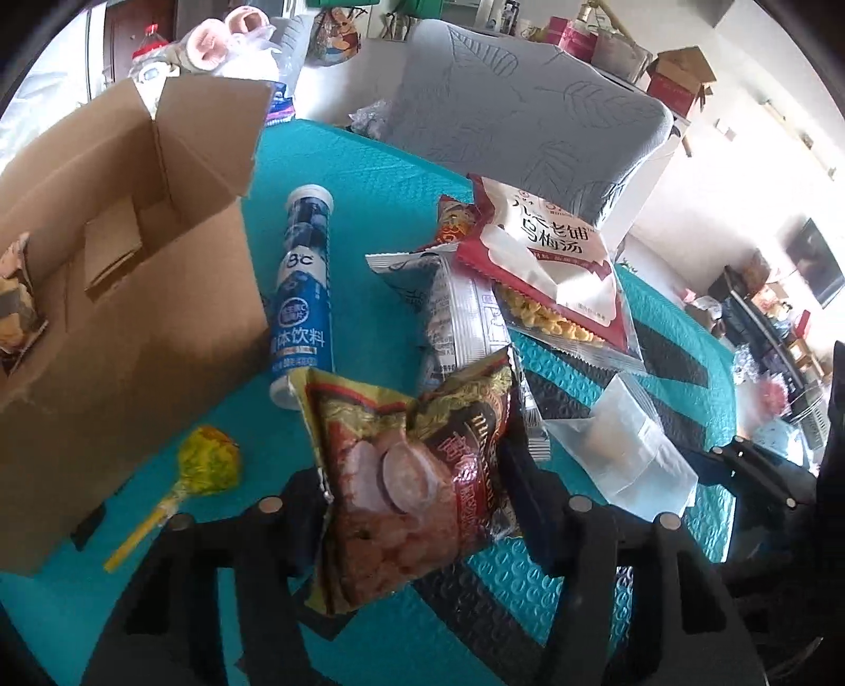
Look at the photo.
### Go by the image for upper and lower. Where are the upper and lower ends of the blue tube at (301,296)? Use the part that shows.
(315,184) and (298,409)

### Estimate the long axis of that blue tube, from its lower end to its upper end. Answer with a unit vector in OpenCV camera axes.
[-0.17, -0.83, 0.53]

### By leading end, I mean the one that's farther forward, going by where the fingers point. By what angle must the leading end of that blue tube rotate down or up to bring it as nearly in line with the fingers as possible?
turn it 45 degrees down

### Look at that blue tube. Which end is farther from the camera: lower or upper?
upper

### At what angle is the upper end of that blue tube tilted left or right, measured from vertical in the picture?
4 degrees right

